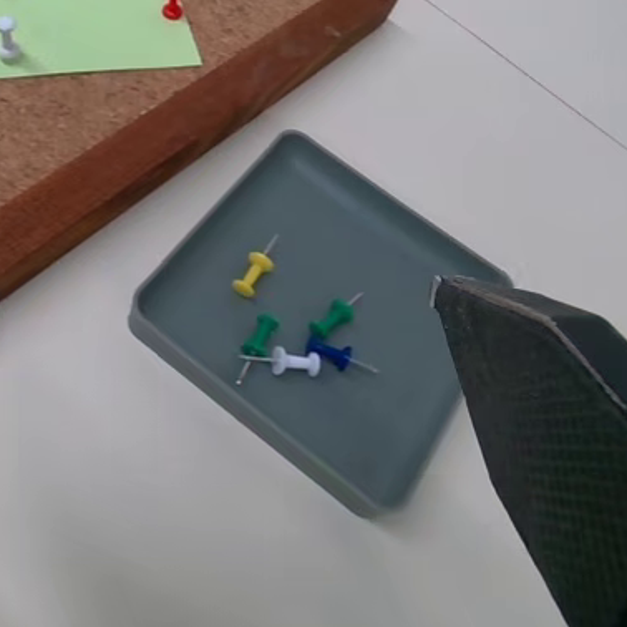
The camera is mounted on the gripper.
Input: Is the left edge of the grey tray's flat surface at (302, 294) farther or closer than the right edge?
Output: Closer
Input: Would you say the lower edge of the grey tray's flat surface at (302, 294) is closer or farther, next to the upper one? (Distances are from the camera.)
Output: Closer
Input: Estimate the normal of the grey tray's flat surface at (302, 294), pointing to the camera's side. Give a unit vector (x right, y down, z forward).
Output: (0.40, -0.35, -0.85)
